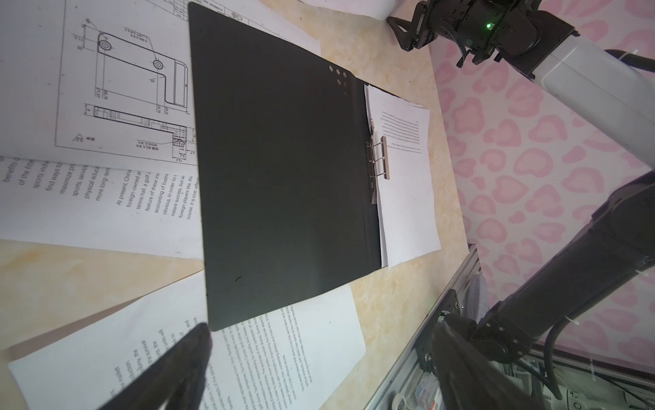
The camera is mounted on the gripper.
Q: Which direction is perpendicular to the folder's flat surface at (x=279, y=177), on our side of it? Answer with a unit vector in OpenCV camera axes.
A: (0.65, -0.09, -0.75)
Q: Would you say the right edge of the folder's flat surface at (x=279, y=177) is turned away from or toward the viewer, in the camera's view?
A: away
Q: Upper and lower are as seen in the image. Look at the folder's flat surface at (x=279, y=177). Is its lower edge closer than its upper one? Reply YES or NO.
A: YES
